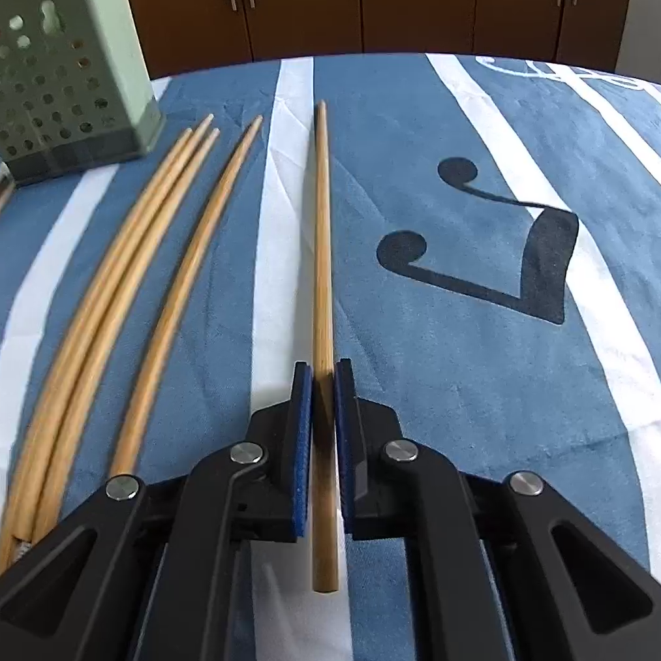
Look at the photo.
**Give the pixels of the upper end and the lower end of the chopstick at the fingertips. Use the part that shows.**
(322, 101) and (325, 592)

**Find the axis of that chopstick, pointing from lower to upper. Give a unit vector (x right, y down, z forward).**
(-0.01, -0.85, 0.53)

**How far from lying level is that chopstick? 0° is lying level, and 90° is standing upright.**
0 deg

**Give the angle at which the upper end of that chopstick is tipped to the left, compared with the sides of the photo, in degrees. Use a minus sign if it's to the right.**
0

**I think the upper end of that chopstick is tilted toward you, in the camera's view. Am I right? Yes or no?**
no

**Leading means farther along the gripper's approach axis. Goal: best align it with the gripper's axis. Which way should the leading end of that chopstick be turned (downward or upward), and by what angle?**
turn it 35 deg downward

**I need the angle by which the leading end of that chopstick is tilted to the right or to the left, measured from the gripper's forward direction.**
0 deg

